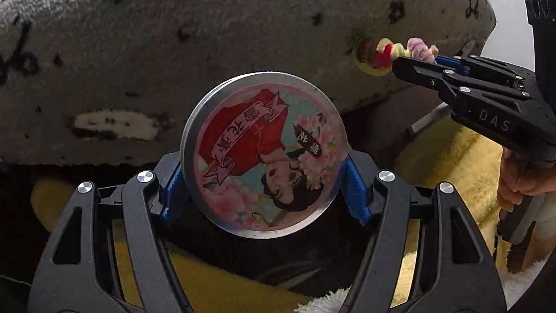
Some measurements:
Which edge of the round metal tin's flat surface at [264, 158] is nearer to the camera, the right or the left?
left
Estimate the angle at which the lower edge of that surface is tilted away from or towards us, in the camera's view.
7° away
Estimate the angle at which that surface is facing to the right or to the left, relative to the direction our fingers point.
18° right
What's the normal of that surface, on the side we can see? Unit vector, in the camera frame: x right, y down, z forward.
x=0.34, y=0.11, z=-0.93
